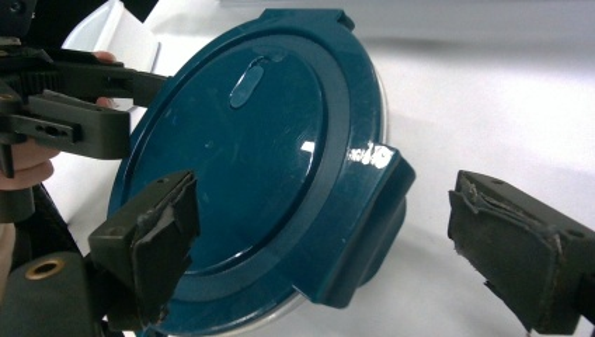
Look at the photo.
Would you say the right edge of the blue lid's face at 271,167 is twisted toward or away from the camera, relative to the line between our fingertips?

toward

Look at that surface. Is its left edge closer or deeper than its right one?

deeper

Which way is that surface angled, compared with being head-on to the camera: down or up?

up

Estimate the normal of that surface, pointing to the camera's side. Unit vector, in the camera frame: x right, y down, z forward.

(-0.53, -0.35, -0.77)

